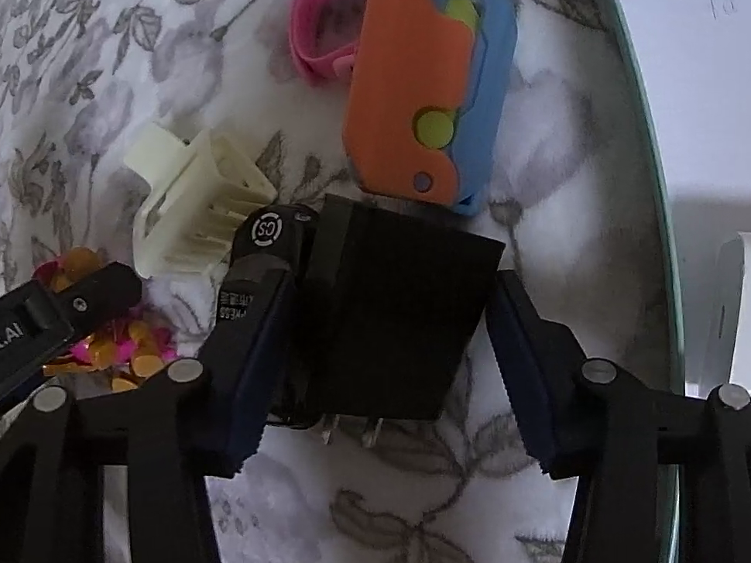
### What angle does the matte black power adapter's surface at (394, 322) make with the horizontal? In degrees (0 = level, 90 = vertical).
46 degrees

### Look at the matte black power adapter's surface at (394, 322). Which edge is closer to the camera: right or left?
the left edge

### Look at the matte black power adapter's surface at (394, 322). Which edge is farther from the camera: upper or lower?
the lower edge

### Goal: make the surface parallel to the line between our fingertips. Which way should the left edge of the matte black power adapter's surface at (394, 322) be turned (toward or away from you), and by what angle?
turn it away from me by 16 degrees

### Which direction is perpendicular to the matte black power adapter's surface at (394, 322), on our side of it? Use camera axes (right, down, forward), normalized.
[0.26, 0.36, -0.90]

